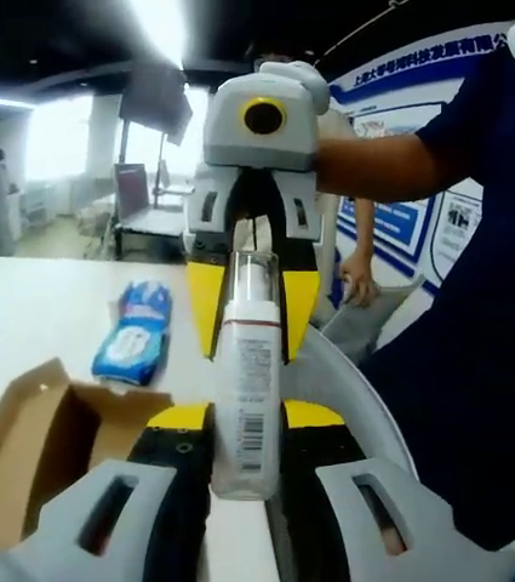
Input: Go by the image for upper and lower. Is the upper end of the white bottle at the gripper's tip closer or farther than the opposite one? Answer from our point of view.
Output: farther
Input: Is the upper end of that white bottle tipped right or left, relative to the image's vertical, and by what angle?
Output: 2 degrees right
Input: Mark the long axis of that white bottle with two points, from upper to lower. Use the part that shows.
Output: <253, 253> and <244, 499>
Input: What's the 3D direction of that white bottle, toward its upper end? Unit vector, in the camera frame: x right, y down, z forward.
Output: (0.02, -0.87, 0.50)
